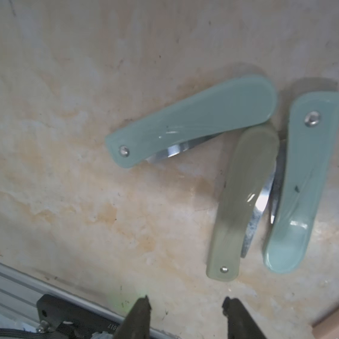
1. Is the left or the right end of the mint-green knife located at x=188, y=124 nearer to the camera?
Right
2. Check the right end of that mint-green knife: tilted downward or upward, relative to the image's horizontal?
Up
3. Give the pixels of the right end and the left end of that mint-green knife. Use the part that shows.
x=275, y=87 and x=110, y=156
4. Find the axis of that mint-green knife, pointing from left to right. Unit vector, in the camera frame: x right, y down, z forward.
x=0.88, y=-0.29, z=-0.39
